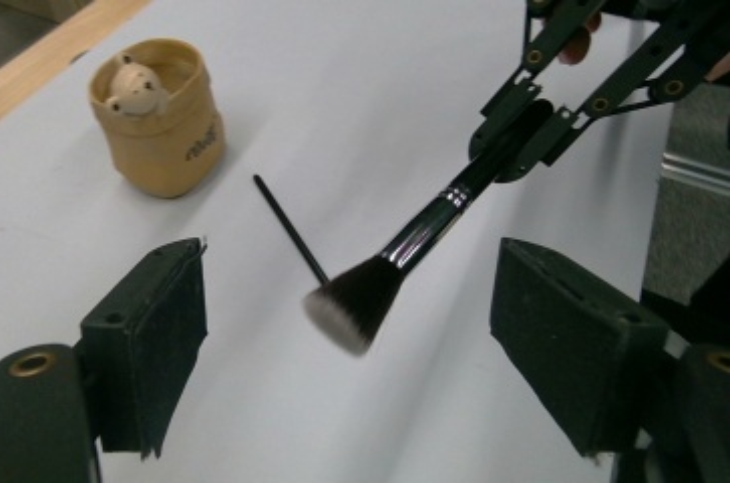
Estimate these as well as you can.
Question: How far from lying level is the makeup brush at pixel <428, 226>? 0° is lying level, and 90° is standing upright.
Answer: 8°

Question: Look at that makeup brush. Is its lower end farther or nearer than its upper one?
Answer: nearer

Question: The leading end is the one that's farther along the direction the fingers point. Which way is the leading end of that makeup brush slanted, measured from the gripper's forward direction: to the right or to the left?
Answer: right

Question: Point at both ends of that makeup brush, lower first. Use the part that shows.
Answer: <325, 333> and <548, 103>

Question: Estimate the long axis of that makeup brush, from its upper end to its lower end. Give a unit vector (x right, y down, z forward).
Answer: x=-0.60, y=0.57, z=-0.56

